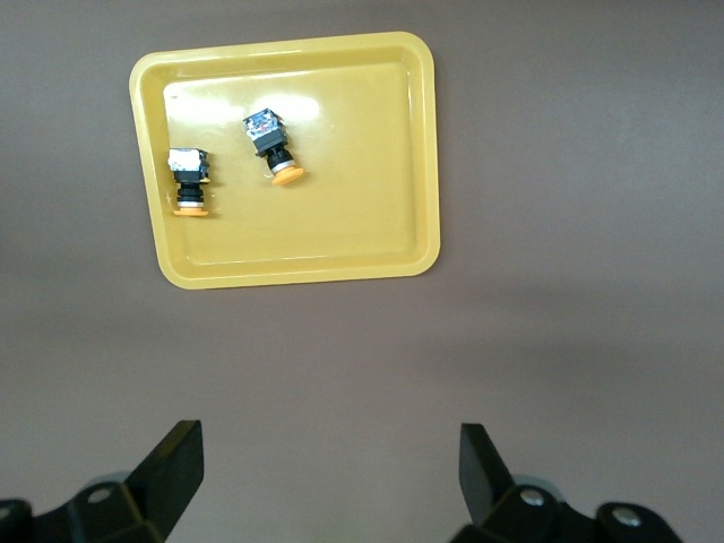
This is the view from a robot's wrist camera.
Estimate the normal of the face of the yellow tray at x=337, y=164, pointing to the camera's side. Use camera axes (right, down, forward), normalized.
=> [-0.03, 0.21, -0.98]
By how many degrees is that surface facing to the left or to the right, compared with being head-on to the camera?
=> 5 degrees to the left.
